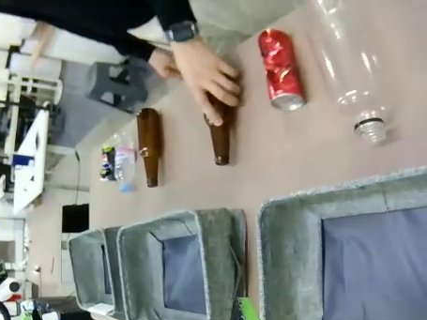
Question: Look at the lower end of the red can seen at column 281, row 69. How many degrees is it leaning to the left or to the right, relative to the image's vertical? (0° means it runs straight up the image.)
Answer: To the right by 12°.

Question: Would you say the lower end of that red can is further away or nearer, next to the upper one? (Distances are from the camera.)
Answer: Nearer.

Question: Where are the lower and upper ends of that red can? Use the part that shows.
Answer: column 289, row 110 and column 272, row 29

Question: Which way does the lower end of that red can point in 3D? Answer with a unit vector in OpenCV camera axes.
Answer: [0.06, 0.96, -0.26]

